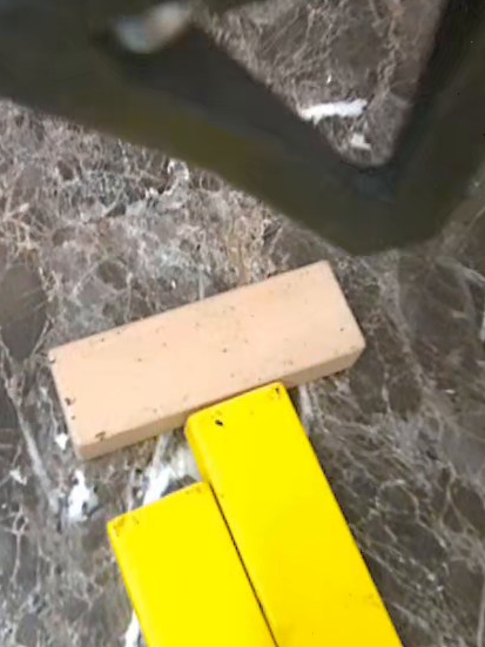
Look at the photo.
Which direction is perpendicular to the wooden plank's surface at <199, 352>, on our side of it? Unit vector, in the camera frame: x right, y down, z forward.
[0.15, -0.42, -0.89]
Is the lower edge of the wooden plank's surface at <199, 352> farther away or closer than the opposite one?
Closer.
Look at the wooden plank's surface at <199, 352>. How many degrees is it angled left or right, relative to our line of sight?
Right by 7°.
